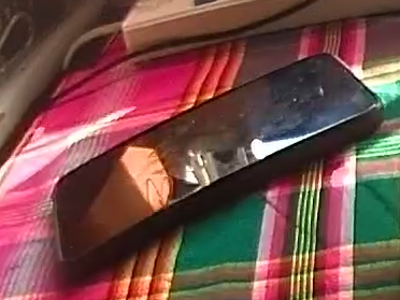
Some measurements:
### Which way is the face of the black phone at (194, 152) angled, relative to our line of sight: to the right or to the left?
To the left

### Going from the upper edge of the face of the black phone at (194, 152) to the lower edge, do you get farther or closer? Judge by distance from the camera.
Closer

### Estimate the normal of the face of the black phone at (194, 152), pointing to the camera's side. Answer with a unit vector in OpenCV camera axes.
(-0.33, -0.79, -0.52)

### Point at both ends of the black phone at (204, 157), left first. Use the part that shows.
(45, 248) and (372, 79)

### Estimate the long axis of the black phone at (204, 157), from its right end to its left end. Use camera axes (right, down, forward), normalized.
(-0.91, 0.42, -0.05)

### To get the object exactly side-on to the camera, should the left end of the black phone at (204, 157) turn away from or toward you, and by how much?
Turn it away from me by 4 deg

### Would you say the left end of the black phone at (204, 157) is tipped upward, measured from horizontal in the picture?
No

